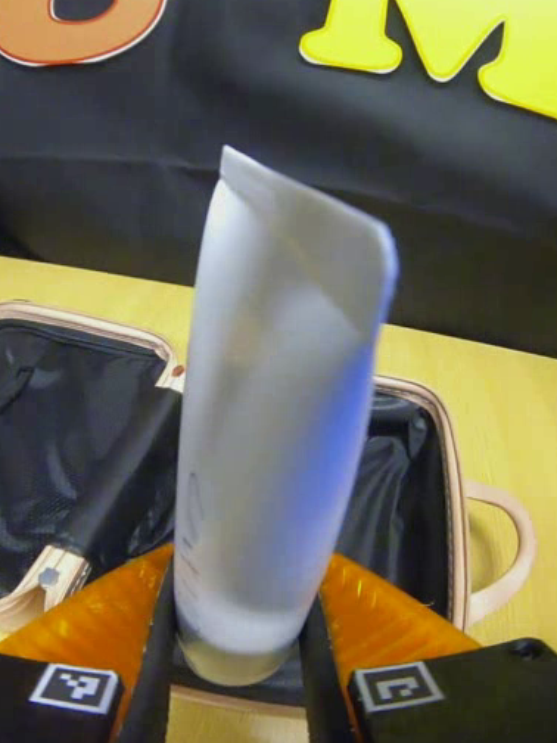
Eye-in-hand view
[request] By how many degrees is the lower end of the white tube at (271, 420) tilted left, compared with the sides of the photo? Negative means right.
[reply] 8
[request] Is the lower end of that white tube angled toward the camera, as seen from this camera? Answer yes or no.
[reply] No
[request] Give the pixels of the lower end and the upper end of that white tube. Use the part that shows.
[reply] (227, 684) and (305, 152)
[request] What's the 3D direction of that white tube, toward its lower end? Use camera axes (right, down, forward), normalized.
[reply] (-0.11, 0.95, 0.30)
